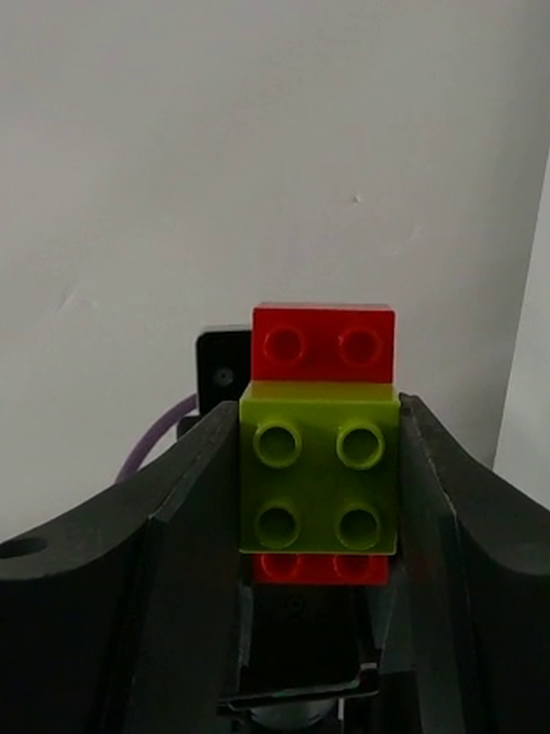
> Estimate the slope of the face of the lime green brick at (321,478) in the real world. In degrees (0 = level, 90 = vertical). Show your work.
Normal (right, down, forward): x=-0.11, y=0.15, z=-0.98
Up: x=-0.99, y=-0.11, z=0.02
Result: 86°
